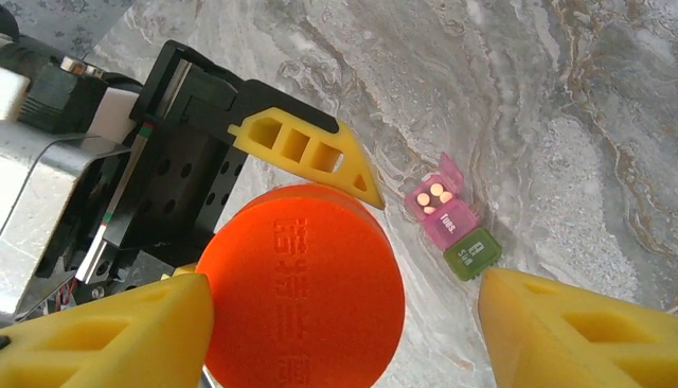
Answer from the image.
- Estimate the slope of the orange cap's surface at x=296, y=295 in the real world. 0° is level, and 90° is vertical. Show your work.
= Normal (right, down, forward): (0.01, 0.09, -1.00)
Up: (-0.36, -0.17, -0.92)
Result: 27 deg
